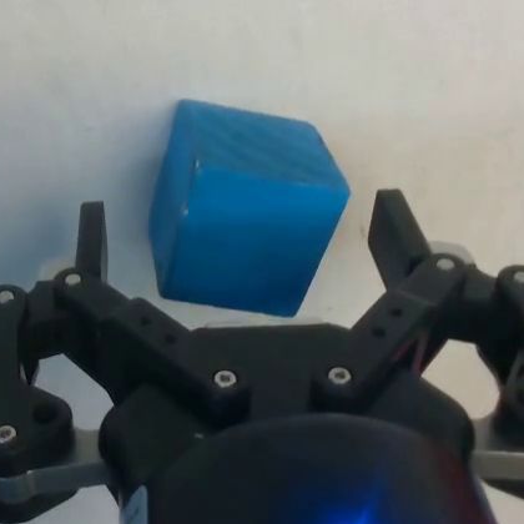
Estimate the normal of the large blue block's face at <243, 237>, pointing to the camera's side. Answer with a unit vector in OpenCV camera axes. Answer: [0.16, 0.57, -0.81]
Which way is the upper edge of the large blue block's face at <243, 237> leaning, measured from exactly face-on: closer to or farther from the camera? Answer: closer to the camera
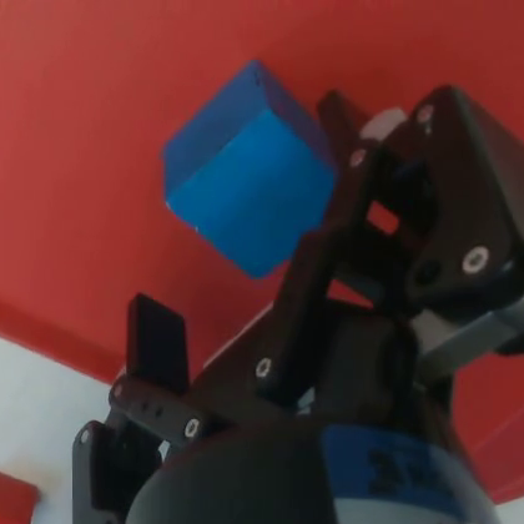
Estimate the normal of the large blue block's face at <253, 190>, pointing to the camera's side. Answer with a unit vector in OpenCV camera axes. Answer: [0.04, 0.58, -0.81]
